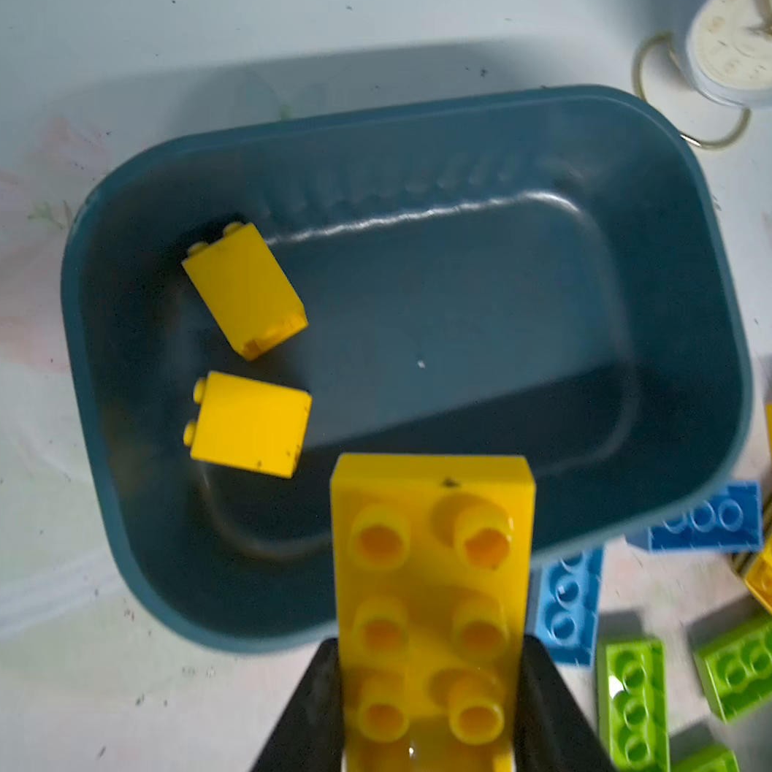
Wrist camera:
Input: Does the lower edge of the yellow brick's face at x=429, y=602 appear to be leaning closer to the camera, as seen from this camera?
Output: no
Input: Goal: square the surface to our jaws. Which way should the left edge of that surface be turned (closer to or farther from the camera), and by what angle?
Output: turn it 2° closer to the camera
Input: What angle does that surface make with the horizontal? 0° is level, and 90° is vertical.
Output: 20°
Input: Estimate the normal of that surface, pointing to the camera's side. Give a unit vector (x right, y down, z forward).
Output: (-0.11, 0.22, -0.97)
